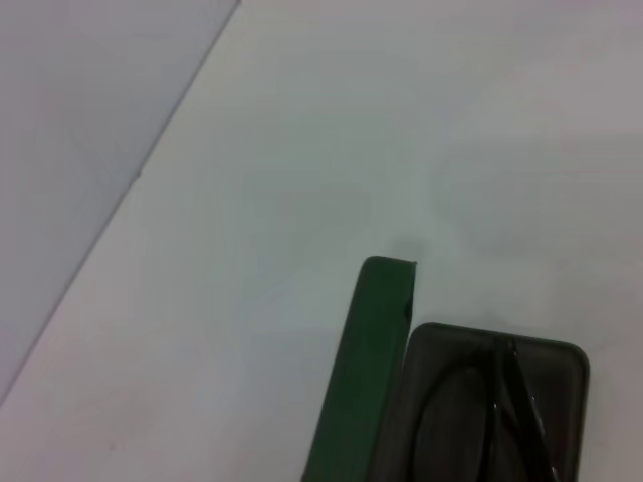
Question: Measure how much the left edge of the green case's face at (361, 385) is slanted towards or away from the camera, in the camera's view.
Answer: 6° away from the camera

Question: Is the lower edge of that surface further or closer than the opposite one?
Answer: closer

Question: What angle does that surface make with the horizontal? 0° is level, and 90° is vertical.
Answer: 12°

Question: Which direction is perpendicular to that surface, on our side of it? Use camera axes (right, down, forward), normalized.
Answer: [-0.15, -0.46, -0.88]

